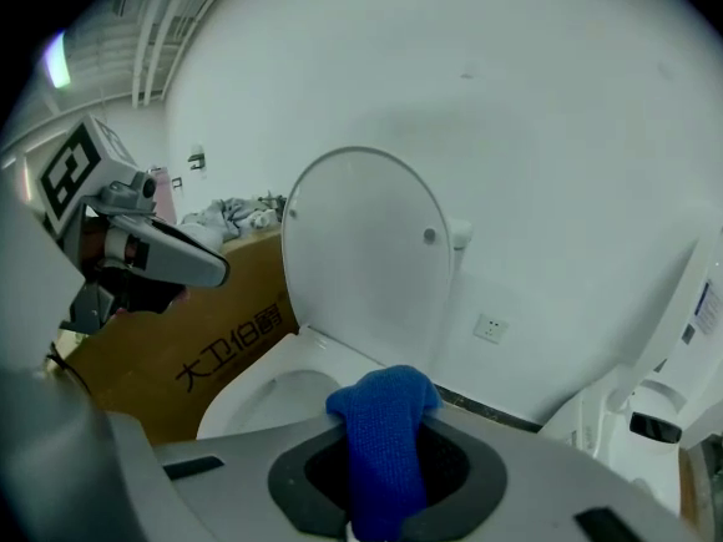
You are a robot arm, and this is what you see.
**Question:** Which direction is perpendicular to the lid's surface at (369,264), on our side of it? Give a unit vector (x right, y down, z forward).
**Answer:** (-0.59, 0.28, -0.76)

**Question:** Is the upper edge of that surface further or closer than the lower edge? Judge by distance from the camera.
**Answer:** closer

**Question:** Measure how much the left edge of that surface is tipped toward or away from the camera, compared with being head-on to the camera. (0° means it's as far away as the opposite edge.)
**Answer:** away by 35°

